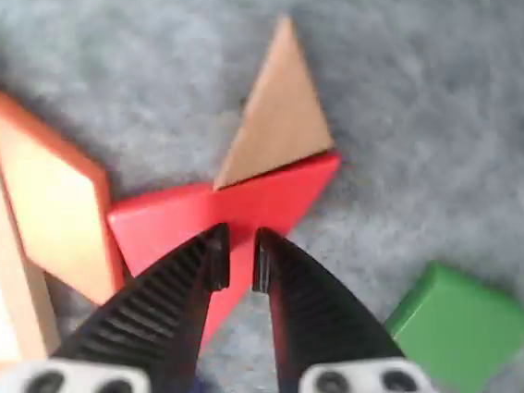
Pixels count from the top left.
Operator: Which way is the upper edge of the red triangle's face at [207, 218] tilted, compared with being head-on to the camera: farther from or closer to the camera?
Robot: Closer to the camera
